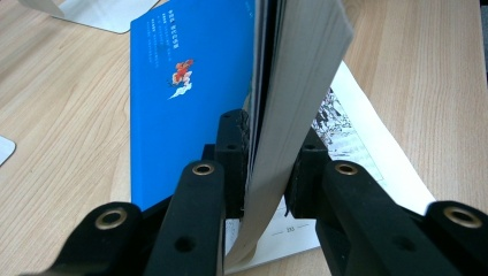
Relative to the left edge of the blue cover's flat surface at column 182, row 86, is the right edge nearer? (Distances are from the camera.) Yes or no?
Yes.
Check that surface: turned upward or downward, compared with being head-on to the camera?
Upward.
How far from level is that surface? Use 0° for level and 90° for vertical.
14 degrees.
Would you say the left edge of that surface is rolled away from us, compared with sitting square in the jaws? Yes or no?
Yes.
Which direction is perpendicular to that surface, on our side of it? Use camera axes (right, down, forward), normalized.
(-0.33, -0.43, -0.84)
